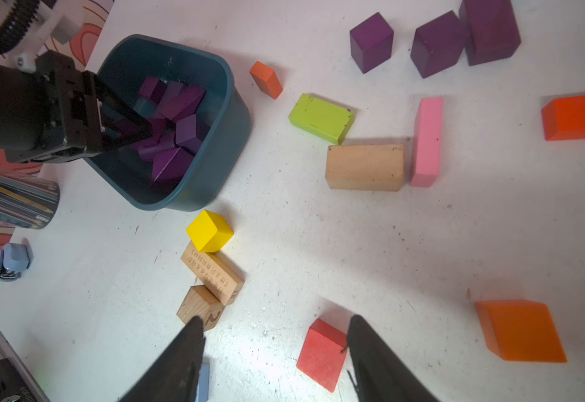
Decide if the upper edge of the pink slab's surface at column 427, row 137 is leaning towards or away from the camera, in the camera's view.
away from the camera
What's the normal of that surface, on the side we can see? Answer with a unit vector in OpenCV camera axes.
(-0.30, -0.24, -0.92)
